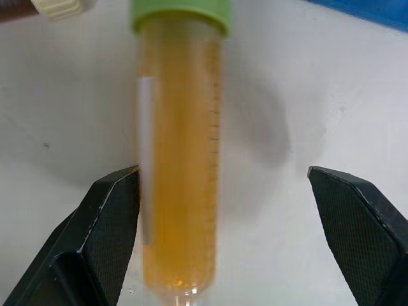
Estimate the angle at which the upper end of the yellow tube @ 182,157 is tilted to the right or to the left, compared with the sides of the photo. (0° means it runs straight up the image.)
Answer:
Left by 3 degrees
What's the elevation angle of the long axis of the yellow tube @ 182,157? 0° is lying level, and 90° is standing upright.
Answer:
7 degrees
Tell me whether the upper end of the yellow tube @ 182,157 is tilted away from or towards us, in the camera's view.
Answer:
Towards
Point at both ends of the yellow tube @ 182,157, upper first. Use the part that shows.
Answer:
176,12 and 189,304
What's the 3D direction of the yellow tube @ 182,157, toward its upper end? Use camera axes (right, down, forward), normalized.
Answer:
(-0.03, -0.98, -0.21)
